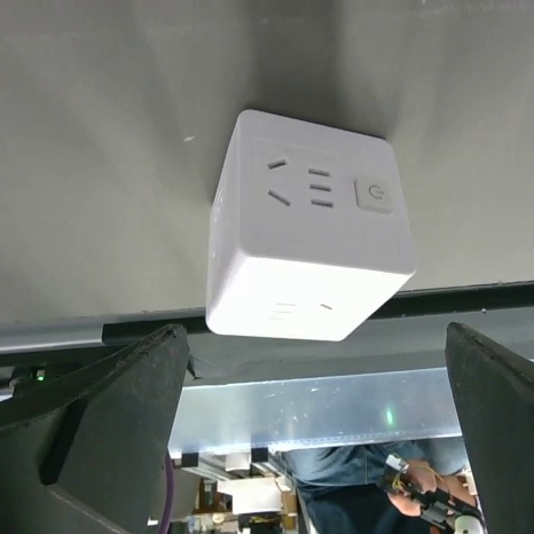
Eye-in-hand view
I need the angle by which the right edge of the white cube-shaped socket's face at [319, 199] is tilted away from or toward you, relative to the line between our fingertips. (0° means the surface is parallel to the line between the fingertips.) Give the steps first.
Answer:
Normal (right, down, forward): (0.25, -0.45, -0.86)
Line between the fingertips: (0.99, -0.01, -0.12)
Result: 21 degrees away from me
